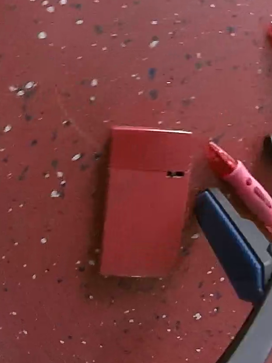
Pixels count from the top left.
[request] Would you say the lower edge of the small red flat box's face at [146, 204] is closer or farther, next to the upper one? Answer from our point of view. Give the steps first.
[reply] Normal (right, down, forward): x=0.06, y=0.22, z=-0.97
Result: farther
